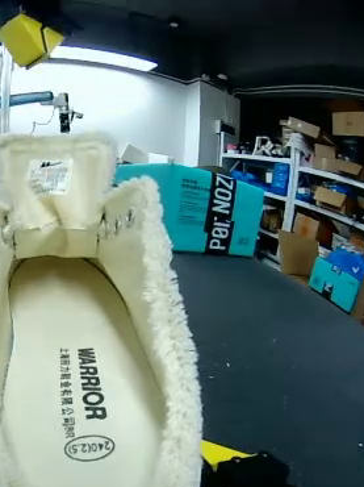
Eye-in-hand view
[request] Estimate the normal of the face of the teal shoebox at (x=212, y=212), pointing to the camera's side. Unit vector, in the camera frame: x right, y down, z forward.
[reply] [0.53, 0.27, -0.81]
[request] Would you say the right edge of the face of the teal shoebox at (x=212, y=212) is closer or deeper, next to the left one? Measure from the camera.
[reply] Deeper
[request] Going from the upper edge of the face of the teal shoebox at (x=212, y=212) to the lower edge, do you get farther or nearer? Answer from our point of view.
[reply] Farther
